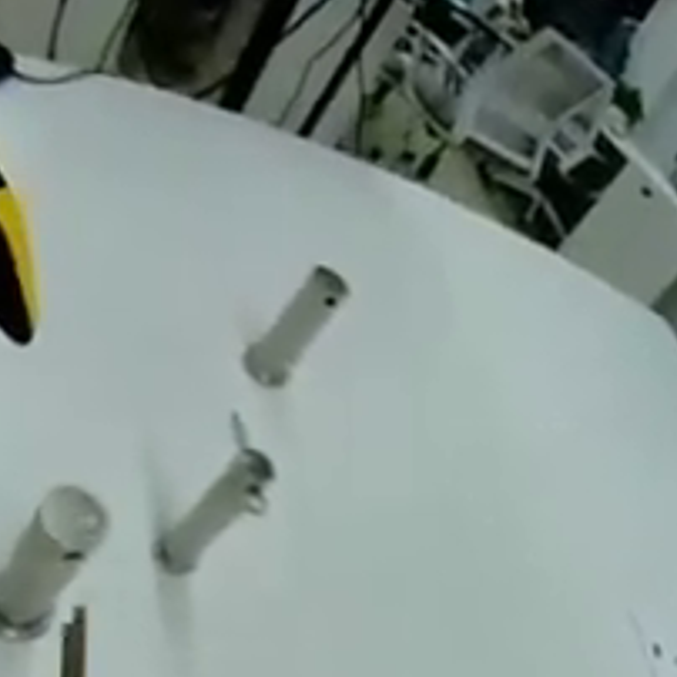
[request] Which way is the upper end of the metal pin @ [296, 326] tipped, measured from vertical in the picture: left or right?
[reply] Right.
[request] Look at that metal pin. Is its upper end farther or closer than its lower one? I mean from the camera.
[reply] Closer.
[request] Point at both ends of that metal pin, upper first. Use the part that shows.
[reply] [337, 273] and [255, 379]
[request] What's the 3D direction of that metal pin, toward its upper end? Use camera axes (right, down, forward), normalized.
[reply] [0.56, -0.66, -0.50]
